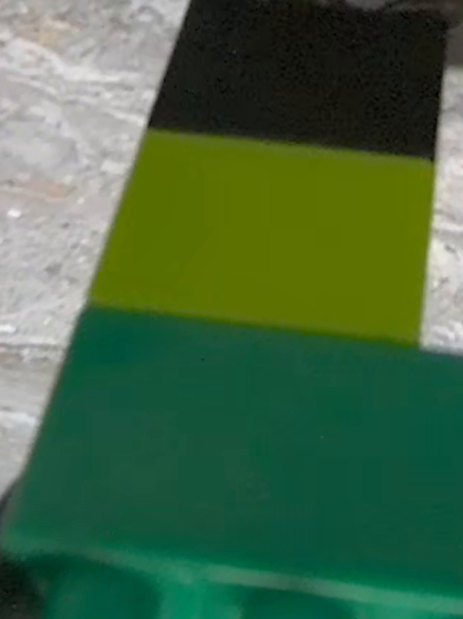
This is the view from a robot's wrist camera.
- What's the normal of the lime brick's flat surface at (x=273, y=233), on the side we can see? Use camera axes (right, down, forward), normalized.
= x=-0.10, y=-0.47, z=-0.88
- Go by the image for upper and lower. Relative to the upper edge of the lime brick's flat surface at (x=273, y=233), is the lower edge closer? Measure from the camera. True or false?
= true
